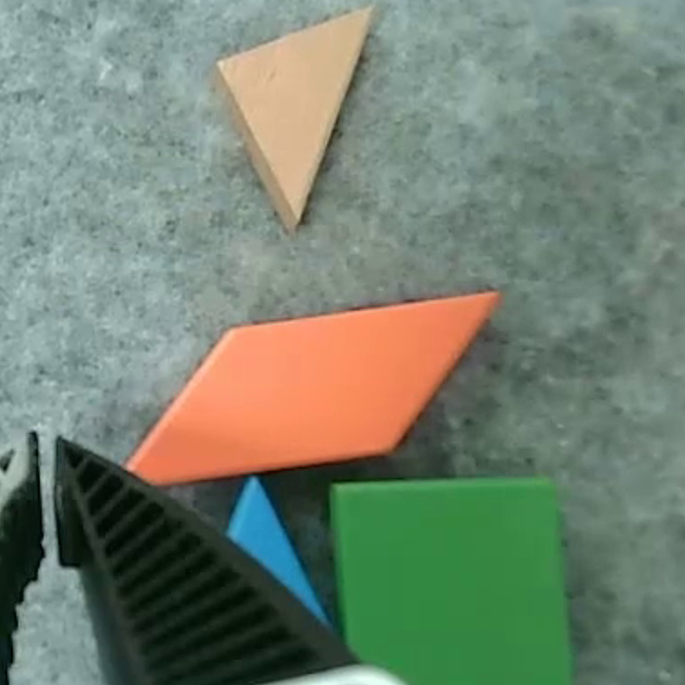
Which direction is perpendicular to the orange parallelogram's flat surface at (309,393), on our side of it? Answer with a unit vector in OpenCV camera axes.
x=0.17, y=-0.32, z=-0.93
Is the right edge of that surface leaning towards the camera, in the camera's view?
no
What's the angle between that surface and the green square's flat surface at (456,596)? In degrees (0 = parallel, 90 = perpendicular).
7 degrees
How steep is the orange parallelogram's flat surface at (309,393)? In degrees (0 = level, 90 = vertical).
8 degrees
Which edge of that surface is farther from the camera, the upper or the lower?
the upper edge
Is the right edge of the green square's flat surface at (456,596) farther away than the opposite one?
yes
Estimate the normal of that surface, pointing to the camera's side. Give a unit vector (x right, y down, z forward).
x=0.19, y=-0.20, z=-0.96
